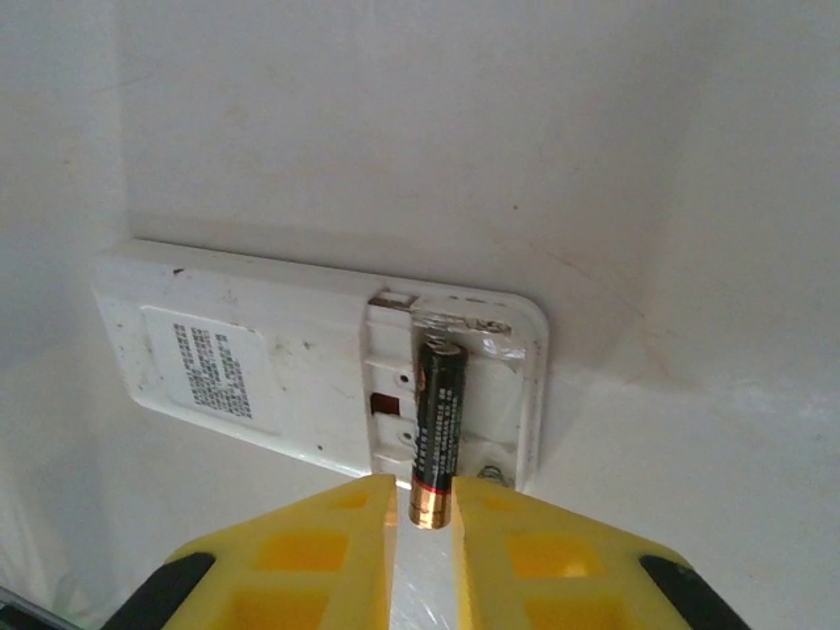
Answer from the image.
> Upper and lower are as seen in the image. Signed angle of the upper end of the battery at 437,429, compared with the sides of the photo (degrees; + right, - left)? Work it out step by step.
Ends: upper 446,336; lower 428,528
Result: 5
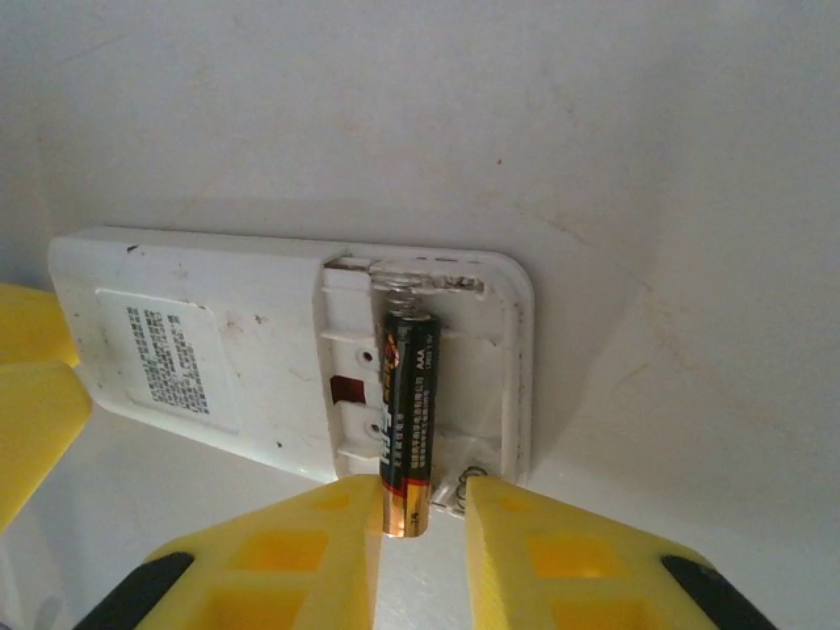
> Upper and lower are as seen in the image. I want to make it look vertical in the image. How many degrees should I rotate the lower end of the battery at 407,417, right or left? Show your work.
Ends: lower 406,536; upper 408,307
Result: 0 deg
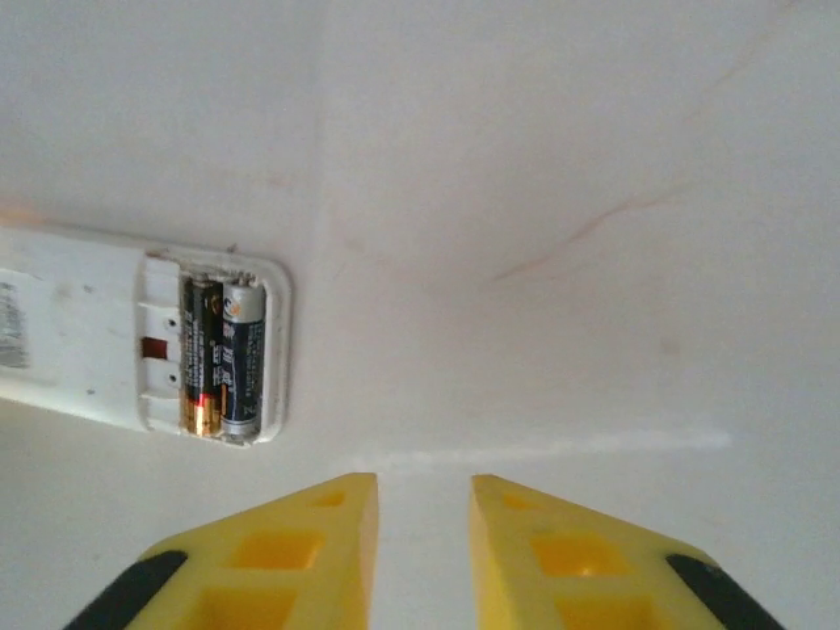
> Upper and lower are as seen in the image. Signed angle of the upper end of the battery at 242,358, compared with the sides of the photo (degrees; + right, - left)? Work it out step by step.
Ends: upper 246,280; lower 239,437
Result: 3
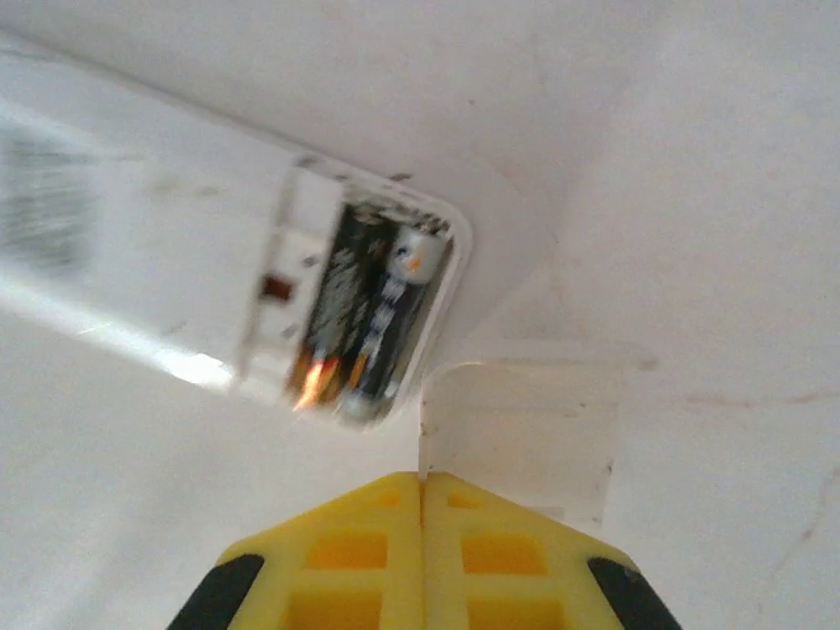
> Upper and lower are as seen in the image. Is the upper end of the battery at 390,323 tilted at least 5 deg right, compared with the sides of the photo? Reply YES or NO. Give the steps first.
Ends: upper 424,230; lower 355,419
Result: YES
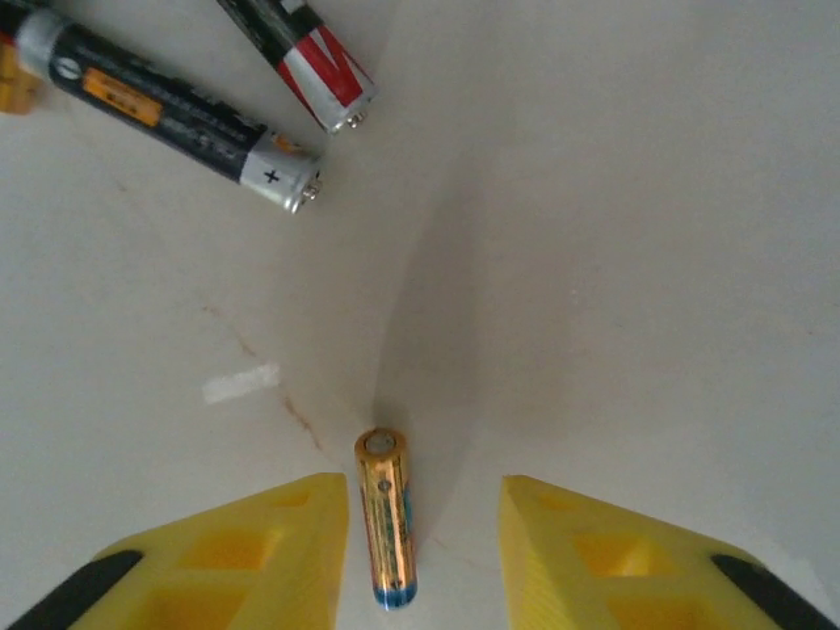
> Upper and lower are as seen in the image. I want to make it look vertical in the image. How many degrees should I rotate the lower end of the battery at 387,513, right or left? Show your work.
Ends: lower 397,608; upper 377,428
Result: turn it 6 deg left
